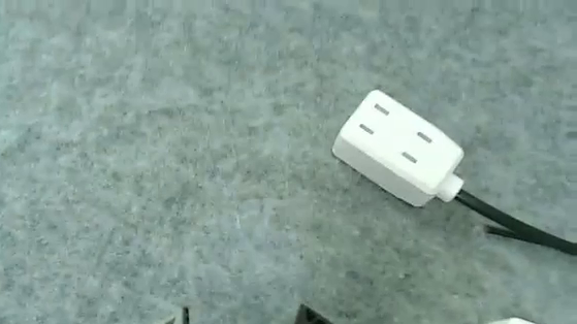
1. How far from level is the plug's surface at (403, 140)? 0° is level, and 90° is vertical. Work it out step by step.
Normal (right, down, forward): (0.09, -0.40, -0.91)
Up: (0.17, -0.46, -0.87)
Result: 6 deg
